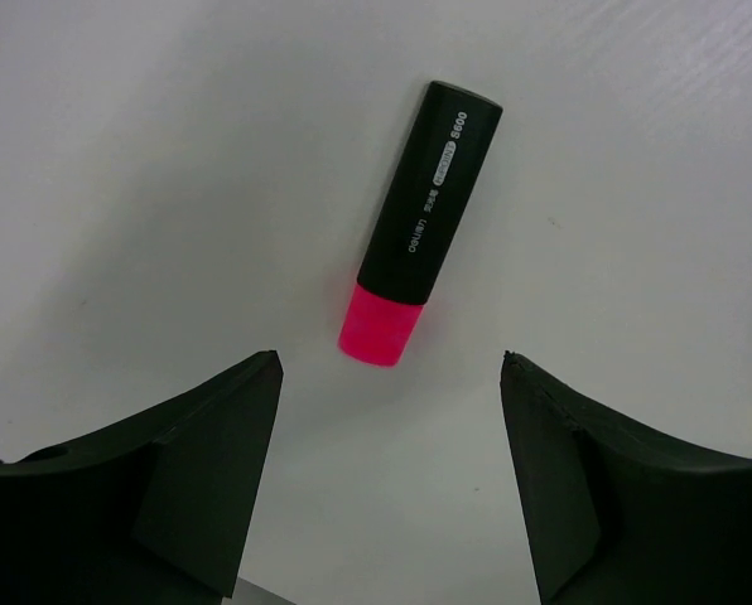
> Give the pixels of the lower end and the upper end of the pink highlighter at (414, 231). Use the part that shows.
(363, 361) and (469, 92)
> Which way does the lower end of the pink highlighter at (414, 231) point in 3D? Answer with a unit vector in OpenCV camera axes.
[-0.31, 0.82, 0.47]
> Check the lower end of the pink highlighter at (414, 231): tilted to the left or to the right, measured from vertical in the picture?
To the left
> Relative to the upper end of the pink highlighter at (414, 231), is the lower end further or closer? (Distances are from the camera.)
Further
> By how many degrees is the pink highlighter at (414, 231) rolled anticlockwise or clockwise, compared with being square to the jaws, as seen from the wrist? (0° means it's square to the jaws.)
22° clockwise
